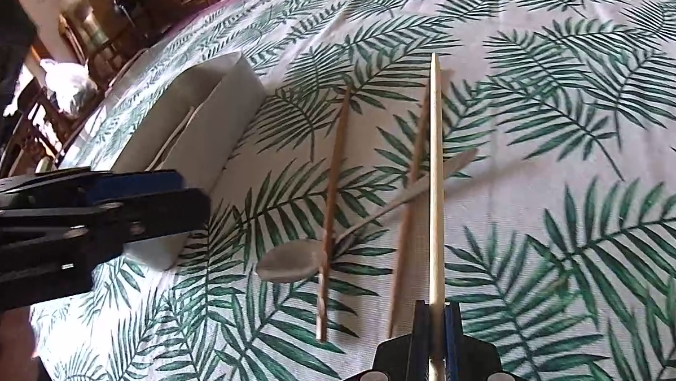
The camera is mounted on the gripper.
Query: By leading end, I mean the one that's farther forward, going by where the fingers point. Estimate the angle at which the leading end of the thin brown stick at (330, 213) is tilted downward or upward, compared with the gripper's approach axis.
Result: Up by 42°.
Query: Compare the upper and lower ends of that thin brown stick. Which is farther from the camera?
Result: Upper.
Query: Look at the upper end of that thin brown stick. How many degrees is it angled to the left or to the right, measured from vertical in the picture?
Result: Right by 6°.
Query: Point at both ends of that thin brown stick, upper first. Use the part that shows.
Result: (348, 86) and (321, 341)
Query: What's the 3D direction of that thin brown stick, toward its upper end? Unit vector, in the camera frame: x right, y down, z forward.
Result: x=0.08, y=-0.77, z=0.63
